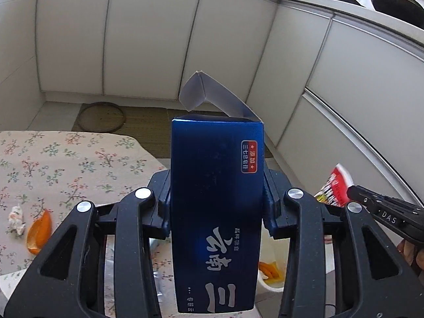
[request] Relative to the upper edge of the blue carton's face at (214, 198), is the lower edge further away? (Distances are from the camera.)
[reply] Yep
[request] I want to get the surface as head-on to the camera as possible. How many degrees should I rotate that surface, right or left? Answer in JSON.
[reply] {"turn": "left", "degrees": 5}
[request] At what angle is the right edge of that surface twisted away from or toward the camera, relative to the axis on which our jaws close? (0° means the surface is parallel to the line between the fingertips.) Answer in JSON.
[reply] {"direction": "away", "degrees": 6}
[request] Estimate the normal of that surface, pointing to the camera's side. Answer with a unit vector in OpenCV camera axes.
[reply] (0.07, 0.08, -0.99)
